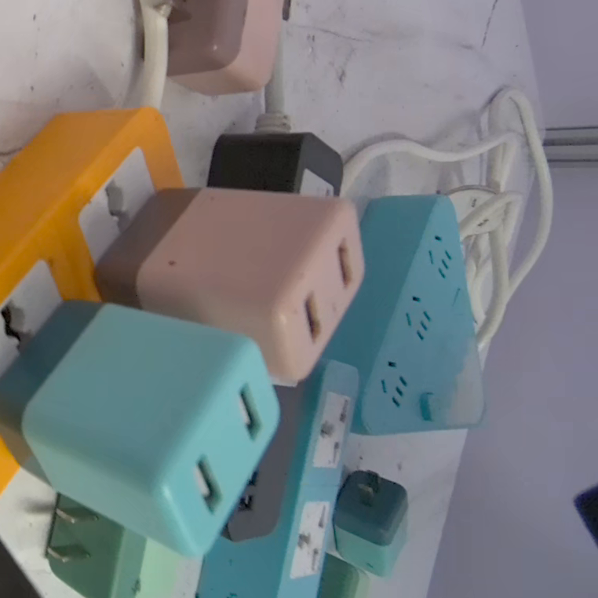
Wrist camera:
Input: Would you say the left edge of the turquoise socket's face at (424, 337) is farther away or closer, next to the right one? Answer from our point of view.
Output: Closer.
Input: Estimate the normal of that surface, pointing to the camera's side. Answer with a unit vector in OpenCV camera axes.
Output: [0.89, 0.03, -0.46]
